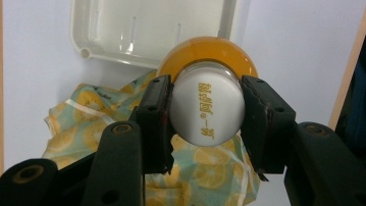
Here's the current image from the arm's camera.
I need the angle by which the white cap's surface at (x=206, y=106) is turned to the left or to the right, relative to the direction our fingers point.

4° left

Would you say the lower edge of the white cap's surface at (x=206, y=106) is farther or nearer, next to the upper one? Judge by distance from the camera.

farther

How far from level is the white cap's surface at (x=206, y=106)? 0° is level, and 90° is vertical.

3°

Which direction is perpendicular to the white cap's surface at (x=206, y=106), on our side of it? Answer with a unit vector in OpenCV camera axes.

x=-0.08, y=0.27, z=-0.96

